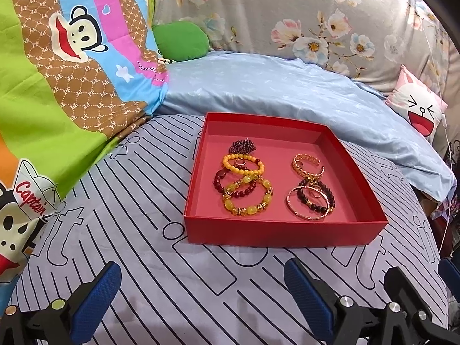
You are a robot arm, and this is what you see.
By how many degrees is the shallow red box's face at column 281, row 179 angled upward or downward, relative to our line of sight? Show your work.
Normal (right, down, forward): (0.06, -0.77, -0.64)
Result: Up by 50 degrees
